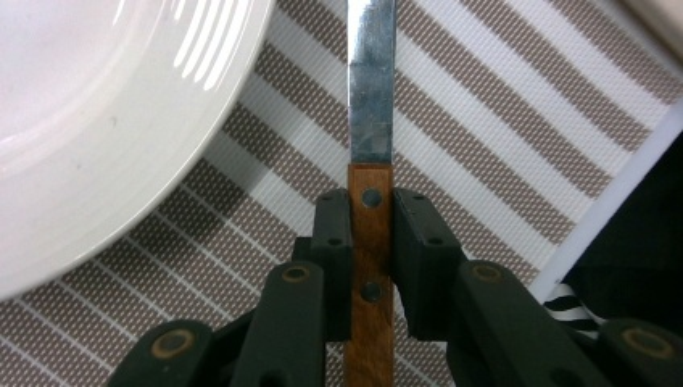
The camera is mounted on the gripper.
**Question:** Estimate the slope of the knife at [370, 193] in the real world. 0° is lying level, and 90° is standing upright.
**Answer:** 2 degrees

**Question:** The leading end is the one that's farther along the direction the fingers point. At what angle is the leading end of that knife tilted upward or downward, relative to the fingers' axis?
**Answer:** Up by 73 degrees

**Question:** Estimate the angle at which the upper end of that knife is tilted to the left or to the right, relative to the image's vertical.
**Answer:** 0 degrees

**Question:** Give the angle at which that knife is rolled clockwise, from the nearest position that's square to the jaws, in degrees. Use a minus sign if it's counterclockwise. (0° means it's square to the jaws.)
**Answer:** 0

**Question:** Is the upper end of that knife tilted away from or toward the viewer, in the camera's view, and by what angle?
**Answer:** 0 degrees

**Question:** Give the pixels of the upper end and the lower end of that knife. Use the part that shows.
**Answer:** [369, 0] and [370, 385]

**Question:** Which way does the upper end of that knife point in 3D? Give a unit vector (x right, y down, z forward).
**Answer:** [0.00, -1.00, 0.00]

